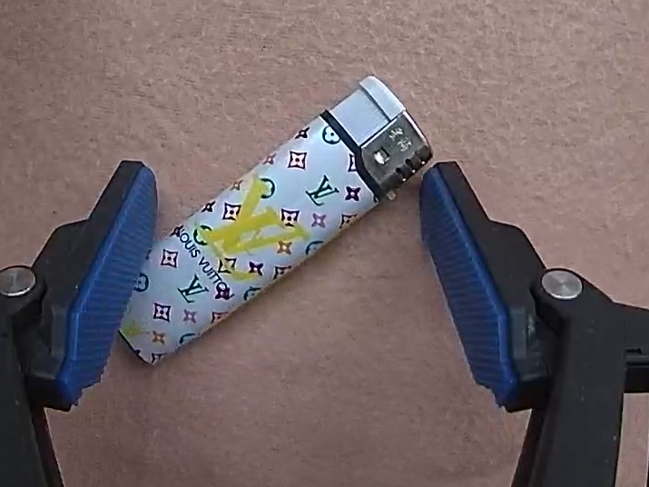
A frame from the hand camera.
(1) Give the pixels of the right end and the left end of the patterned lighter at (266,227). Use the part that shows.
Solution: (406,106) and (120,339)
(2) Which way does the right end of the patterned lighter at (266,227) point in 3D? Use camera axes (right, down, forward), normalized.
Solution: (0.76, -0.65, -0.07)
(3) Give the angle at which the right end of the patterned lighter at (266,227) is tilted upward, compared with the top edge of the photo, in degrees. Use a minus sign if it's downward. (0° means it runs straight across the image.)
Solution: 39
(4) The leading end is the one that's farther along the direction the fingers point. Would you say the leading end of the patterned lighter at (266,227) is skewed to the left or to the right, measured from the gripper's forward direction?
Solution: Right.
